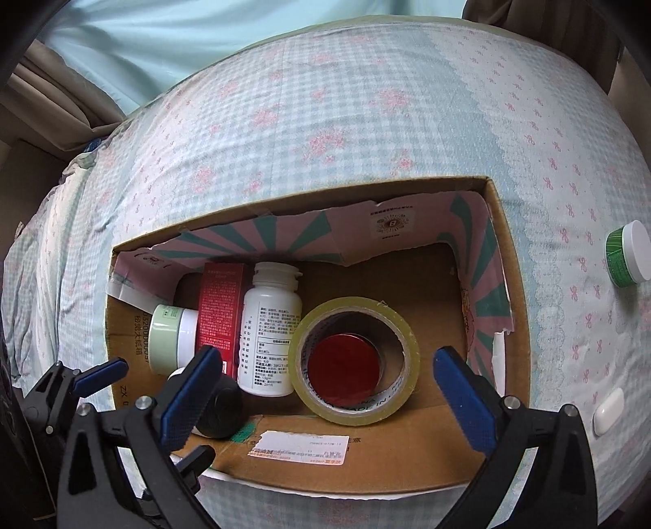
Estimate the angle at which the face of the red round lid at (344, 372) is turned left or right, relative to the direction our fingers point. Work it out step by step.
Normal (right, down, forward): (-0.28, -0.18, -0.94)
Fingers: (0.00, -0.20, 0.98)
Result: 17 degrees left
